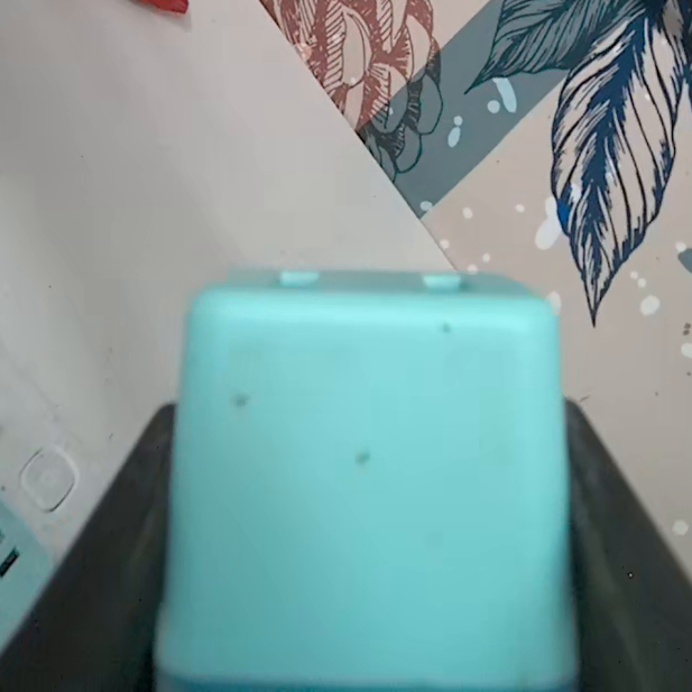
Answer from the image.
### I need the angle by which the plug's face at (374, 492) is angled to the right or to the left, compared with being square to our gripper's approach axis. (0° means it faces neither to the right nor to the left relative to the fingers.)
right by 4 deg

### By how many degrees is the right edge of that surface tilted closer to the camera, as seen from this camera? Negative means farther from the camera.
-4

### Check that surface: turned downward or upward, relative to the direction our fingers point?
up

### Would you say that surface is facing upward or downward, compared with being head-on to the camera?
down

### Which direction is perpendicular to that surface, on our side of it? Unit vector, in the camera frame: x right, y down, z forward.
(0.04, 0.11, -0.99)

